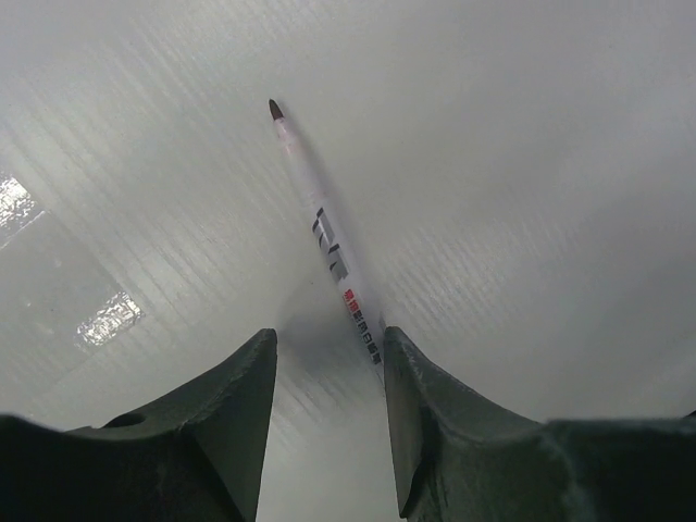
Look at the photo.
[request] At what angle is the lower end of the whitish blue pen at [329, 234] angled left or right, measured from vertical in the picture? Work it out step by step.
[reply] Ends: lower [385, 362]; upper [271, 100]
Result: 24° right
